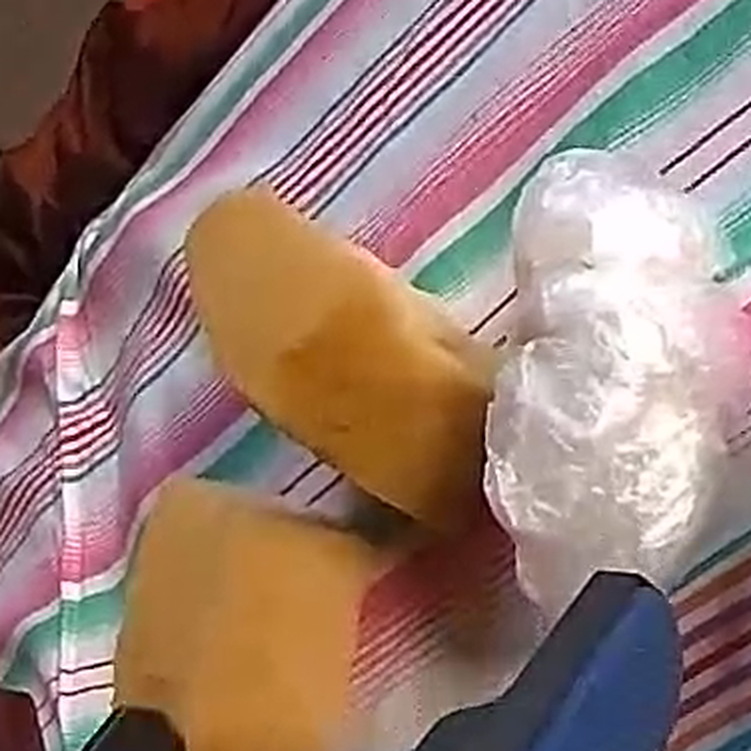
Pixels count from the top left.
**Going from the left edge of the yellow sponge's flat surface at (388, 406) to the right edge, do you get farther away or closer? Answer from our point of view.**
Farther away.

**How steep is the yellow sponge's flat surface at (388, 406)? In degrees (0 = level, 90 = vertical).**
90 degrees.

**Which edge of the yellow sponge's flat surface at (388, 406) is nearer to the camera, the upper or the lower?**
The upper edge.

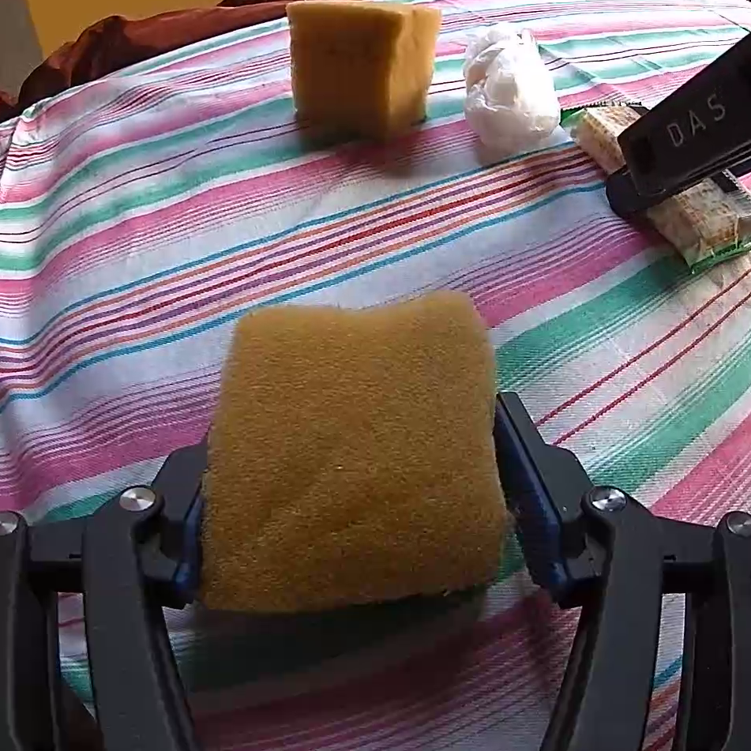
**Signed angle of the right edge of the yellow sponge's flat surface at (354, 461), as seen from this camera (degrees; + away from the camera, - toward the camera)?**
-2

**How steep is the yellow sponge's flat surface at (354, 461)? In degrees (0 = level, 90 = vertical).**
3 degrees.

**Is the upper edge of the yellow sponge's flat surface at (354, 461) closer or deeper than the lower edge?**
Deeper.

